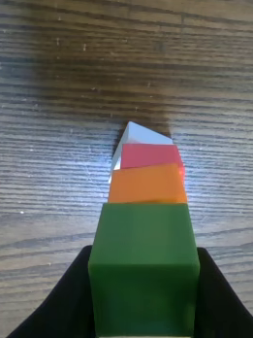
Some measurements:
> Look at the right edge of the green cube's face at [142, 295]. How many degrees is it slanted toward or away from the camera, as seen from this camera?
3 degrees toward
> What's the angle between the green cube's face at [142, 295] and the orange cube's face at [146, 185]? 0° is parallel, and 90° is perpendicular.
81 degrees
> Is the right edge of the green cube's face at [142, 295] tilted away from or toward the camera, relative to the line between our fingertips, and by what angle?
1 degree toward
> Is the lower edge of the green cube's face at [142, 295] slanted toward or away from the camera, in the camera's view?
away
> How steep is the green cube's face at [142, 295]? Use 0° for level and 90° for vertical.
7 degrees
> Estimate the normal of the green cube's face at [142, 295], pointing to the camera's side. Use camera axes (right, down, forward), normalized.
[-0.09, 0.31, -0.94]
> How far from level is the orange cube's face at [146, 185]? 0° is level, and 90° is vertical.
87 degrees
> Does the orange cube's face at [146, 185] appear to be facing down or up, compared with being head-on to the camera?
up
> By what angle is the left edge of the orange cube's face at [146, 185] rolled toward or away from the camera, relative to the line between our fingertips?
4 degrees away
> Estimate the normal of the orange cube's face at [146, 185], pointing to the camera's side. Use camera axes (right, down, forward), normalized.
[-0.08, -0.89, -0.45]
